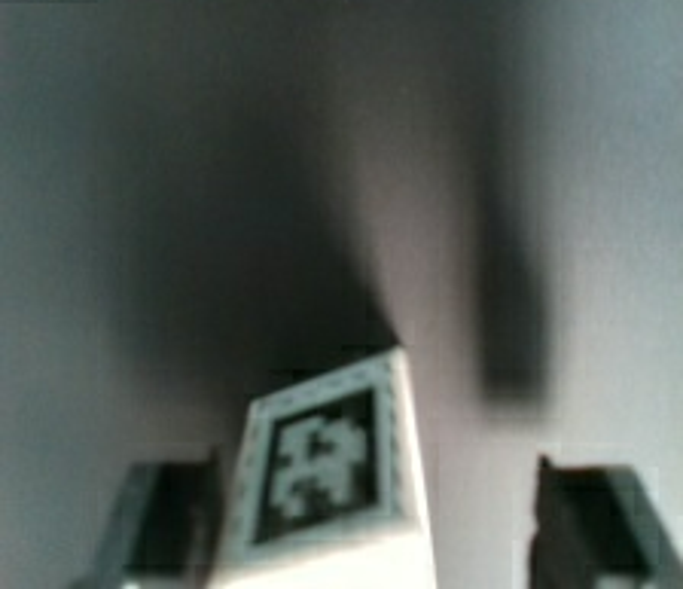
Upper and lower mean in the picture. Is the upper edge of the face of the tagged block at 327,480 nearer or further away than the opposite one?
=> further away
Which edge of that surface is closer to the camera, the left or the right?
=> the right edge
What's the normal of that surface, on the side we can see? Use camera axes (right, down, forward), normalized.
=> (-0.30, -0.89, -0.35)
